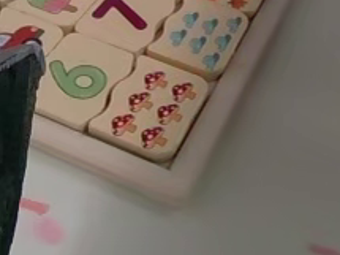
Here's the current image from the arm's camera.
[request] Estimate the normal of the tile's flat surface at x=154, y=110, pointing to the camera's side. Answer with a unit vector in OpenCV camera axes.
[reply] [0.07, -0.62, -0.78]
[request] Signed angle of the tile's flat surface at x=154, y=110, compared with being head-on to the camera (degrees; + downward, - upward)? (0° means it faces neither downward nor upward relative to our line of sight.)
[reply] -40
